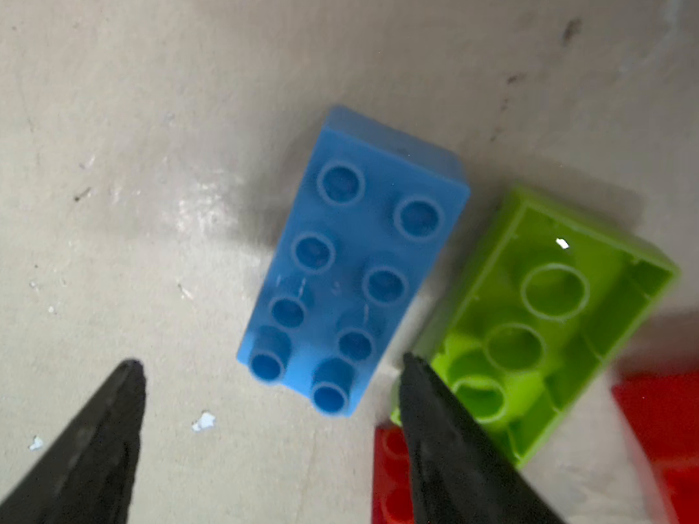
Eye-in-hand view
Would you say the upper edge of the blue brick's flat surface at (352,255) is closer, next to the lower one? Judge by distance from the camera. yep
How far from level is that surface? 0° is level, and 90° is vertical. 2 degrees
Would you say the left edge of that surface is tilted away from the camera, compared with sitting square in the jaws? yep
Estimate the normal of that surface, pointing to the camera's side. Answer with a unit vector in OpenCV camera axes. (-0.10, 0.50, -0.86)
